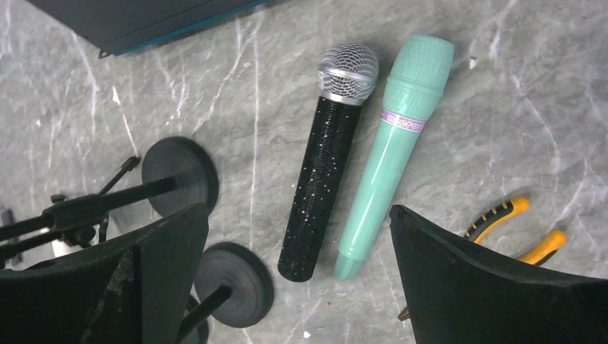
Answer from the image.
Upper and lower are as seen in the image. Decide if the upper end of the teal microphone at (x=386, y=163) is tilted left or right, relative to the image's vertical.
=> Right
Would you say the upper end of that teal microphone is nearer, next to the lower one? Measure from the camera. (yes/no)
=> Yes
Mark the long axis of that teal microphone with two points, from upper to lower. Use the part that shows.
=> (x=431, y=36) and (x=343, y=281)
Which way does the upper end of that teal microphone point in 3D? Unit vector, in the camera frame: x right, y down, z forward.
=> (0.22, -0.89, -0.40)
